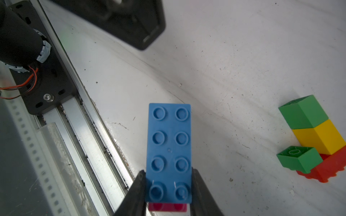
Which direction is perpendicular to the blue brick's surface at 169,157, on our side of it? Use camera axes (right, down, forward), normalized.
x=0.05, y=-0.20, z=-0.98
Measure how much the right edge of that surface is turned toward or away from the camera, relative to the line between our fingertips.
Away from the camera by 1 degree
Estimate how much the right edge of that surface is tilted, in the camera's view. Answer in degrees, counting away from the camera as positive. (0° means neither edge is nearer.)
1
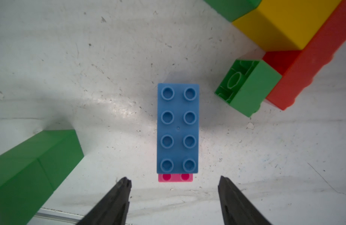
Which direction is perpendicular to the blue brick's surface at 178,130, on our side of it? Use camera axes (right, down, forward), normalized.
x=0.04, y=0.07, z=-1.00
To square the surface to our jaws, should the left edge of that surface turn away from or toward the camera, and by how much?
Turn it away from the camera by 4 degrees
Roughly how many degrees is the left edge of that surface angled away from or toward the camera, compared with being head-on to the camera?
Toward the camera by 5 degrees
